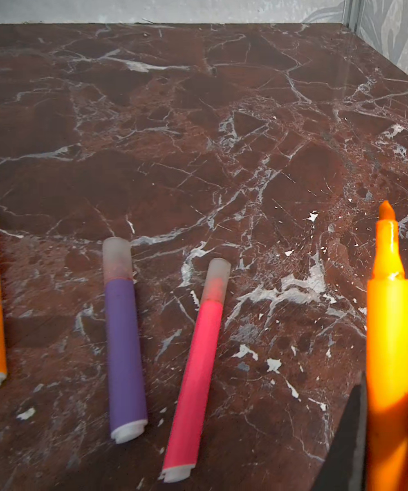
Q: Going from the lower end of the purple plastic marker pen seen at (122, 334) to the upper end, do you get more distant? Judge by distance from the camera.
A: yes
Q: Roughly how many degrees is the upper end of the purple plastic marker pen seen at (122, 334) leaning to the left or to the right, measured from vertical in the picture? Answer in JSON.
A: {"direction": "left", "degrees": 5}
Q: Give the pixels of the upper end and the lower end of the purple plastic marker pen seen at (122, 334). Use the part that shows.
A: (114, 237) and (131, 439)
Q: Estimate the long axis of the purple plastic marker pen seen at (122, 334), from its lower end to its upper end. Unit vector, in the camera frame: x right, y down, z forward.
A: [-0.17, -0.78, 0.61]
